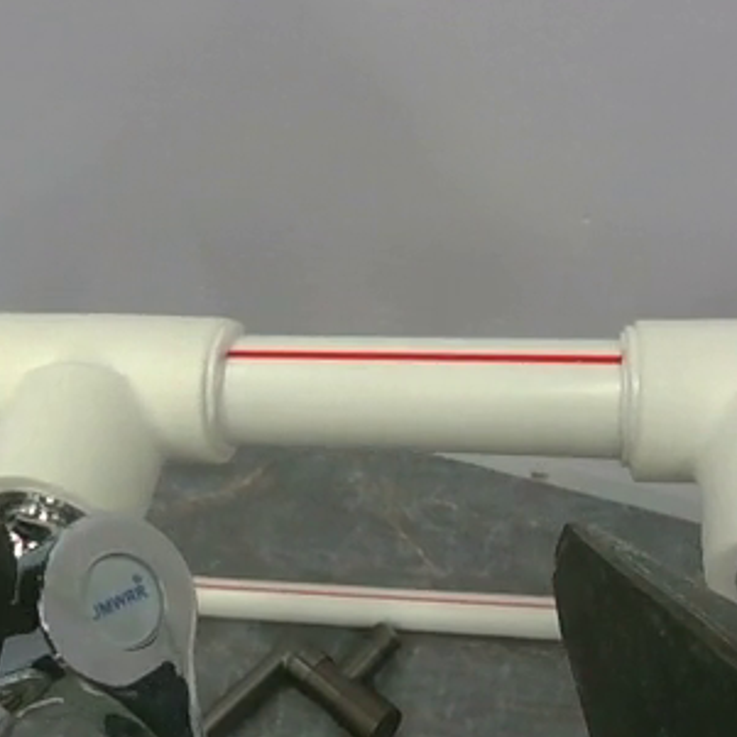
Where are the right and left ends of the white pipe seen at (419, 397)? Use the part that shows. (622, 404) and (224, 390)
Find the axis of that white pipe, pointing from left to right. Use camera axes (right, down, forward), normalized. x=0.98, y=0.03, z=-0.18
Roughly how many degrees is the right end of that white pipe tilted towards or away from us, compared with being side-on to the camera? 8° towards
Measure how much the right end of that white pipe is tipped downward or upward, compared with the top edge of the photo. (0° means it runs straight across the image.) 2° down
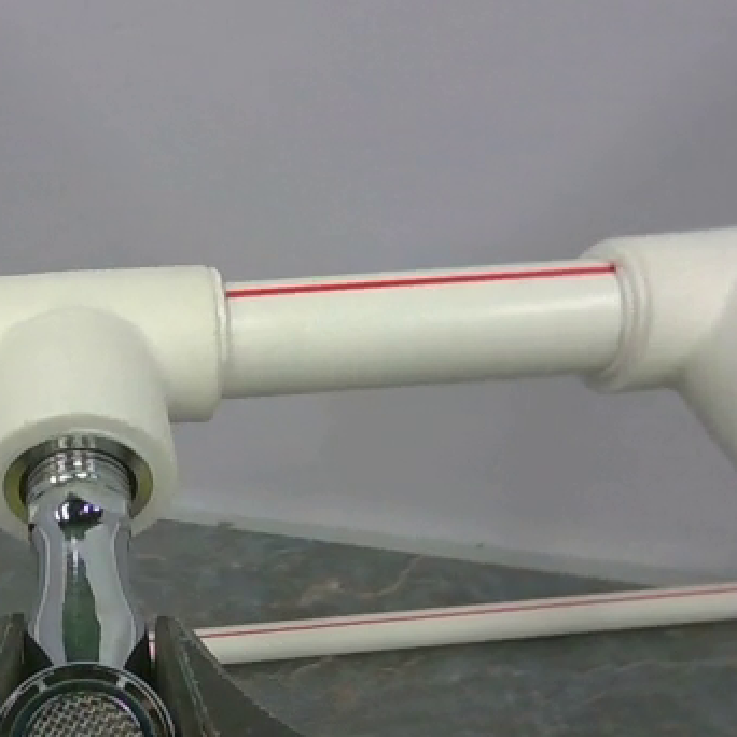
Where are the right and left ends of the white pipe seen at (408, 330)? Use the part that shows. (622, 312) and (222, 346)
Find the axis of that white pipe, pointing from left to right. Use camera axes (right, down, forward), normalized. x=0.94, y=-0.06, z=0.33
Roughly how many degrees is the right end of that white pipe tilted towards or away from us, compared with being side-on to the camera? 22° away
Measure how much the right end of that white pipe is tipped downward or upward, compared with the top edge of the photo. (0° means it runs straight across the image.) 5° up
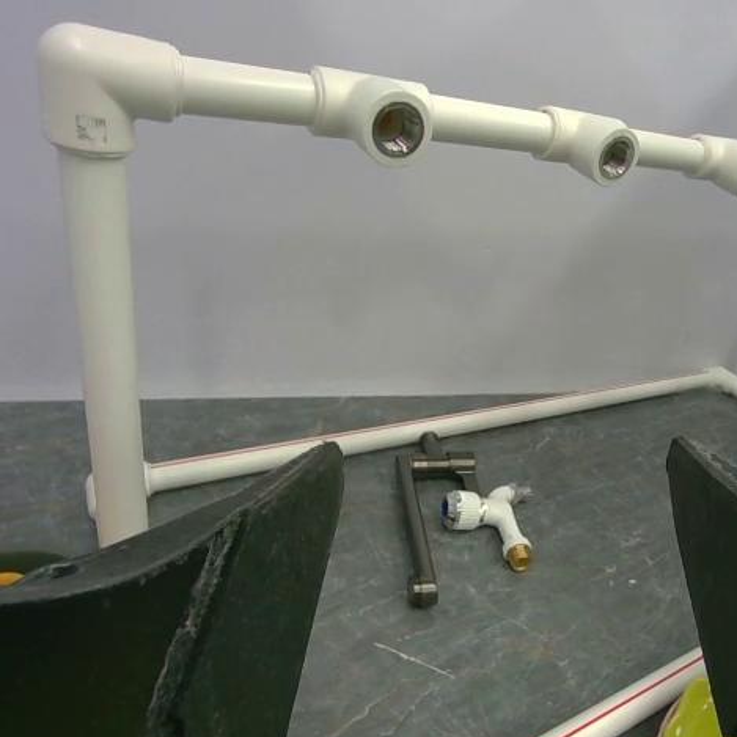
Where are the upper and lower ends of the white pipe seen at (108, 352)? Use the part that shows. (92, 153) and (125, 542)
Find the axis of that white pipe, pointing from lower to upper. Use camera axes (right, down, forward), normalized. x=0.11, y=-0.88, z=-0.46
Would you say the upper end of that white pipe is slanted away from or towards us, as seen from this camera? towards
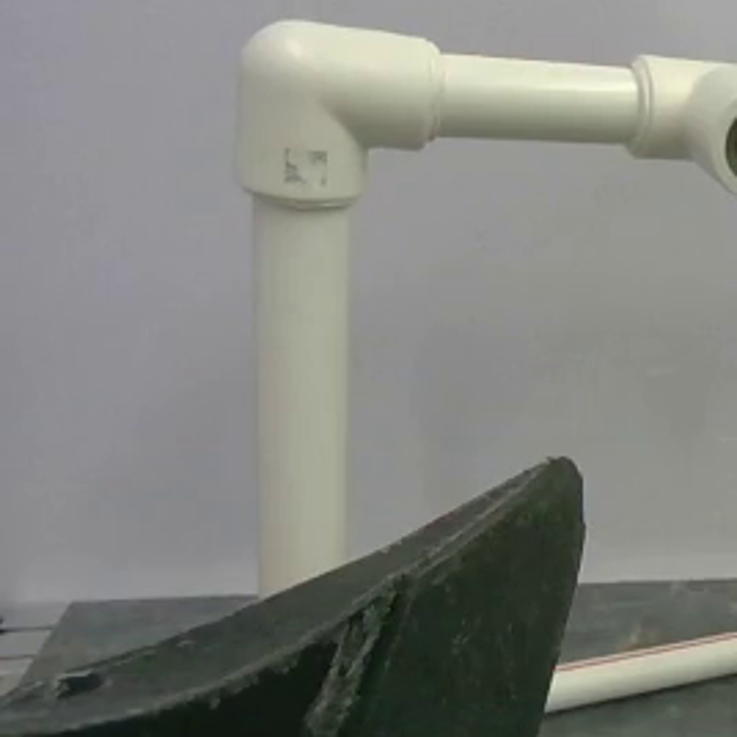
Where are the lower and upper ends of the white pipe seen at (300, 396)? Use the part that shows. (299, 592) and (303, 202)
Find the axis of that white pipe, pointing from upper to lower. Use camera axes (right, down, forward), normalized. x=-0.02, y=0.93, z=0.36
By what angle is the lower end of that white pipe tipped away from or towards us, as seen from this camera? 23° away
